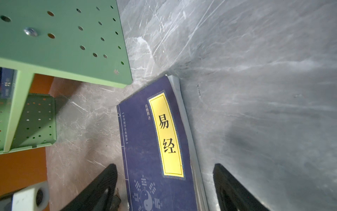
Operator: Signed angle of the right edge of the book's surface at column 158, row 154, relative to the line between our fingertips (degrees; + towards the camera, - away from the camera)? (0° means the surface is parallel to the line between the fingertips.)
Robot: 37
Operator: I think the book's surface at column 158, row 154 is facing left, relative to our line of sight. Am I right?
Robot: Yes
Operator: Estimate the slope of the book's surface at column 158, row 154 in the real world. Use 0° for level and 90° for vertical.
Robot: 2 degrees
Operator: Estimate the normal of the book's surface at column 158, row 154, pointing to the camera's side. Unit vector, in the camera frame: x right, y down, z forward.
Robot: (-0.57, 0.00, -0.83)
